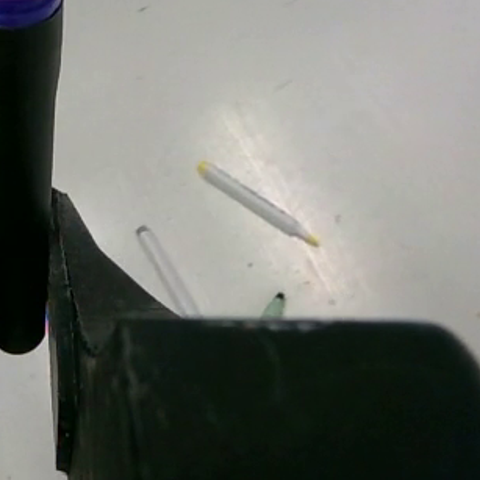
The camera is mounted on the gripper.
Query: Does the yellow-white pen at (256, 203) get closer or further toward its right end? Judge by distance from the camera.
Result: Closer
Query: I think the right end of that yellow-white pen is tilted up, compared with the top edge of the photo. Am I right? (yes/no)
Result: No
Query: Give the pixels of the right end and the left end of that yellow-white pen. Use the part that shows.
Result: (319, 244) and (197, 165)
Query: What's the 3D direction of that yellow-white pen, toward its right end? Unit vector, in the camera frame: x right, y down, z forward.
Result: x=0.79, y=0.56, z=-0.24
